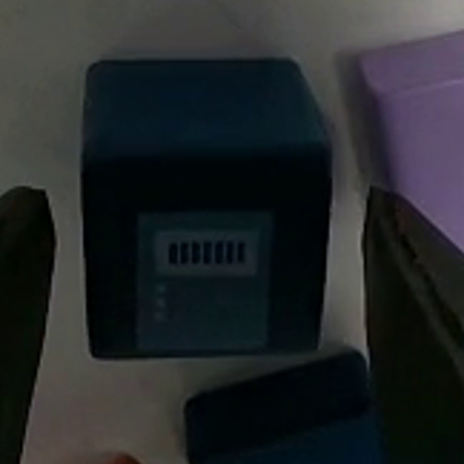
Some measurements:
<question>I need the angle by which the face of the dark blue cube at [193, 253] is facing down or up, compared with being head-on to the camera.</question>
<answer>28 degrees down</answer>
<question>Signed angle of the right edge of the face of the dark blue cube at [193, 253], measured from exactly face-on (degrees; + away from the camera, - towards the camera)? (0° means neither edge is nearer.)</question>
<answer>4</answer>
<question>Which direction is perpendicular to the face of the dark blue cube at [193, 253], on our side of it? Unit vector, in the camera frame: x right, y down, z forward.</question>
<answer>x=0.10, y=0.45, z=-0.89</answer>
